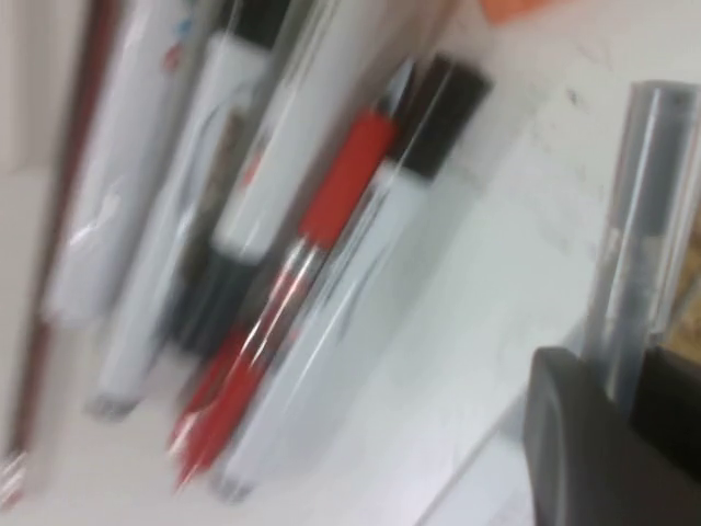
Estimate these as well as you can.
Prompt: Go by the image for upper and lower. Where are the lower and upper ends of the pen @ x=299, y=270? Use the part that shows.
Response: x=185, y=486 and x=409, y=60

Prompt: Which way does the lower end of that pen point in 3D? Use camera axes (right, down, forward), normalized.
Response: (-0.47, 0.87, 0.17)

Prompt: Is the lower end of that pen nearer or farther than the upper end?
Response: Farther.

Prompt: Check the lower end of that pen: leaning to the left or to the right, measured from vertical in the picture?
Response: Left.

